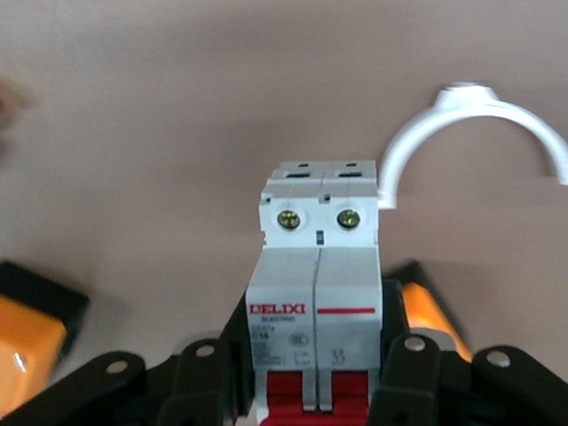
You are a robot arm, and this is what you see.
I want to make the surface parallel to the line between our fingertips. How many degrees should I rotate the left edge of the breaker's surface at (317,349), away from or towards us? turn it 3 degrees towards us
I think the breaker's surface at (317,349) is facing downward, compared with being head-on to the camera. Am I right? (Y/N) Y
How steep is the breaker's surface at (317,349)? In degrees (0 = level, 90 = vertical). 12 degrees
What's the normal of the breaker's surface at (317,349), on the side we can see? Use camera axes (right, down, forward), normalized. x=-0.18, y=0.26, z=-0.95
